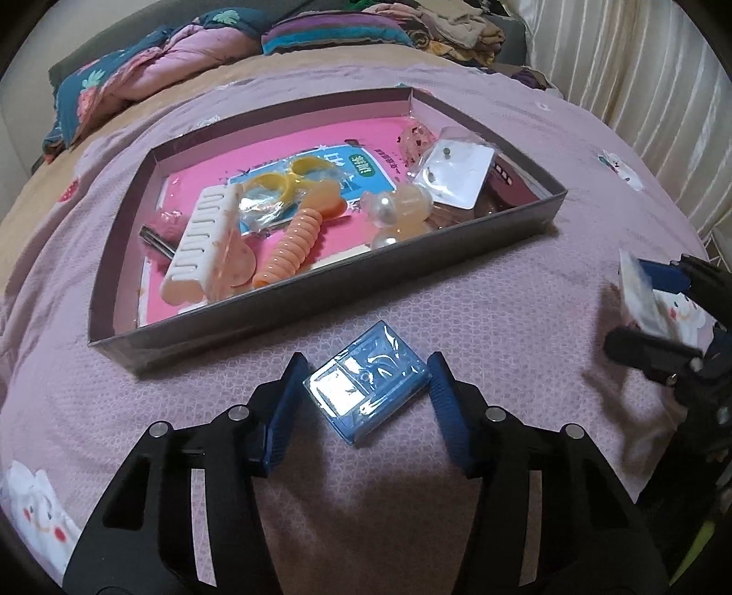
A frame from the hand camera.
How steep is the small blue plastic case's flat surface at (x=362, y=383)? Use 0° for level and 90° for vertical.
7°.
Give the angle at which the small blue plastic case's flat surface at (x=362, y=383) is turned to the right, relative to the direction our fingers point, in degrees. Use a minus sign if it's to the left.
1
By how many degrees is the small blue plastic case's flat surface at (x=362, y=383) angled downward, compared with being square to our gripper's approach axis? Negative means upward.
-42
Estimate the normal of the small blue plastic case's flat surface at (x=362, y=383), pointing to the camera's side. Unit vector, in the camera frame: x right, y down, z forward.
x=0.02, y=-0.43, z=-0.90
